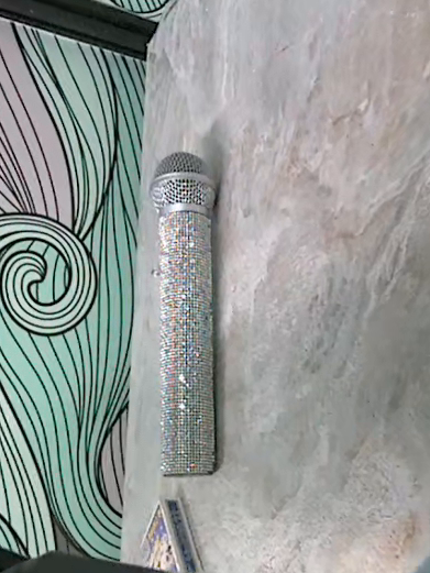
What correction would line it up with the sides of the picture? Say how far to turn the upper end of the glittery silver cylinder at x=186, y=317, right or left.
Turn it 1° right.

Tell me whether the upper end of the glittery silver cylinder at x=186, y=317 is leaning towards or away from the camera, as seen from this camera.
Away from the camera.

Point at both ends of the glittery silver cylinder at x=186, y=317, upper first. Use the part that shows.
x=183, y=153 and x=190, y=474

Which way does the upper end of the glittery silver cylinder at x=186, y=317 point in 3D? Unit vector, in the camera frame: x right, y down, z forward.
(-0.02, -0.96, 0.27)

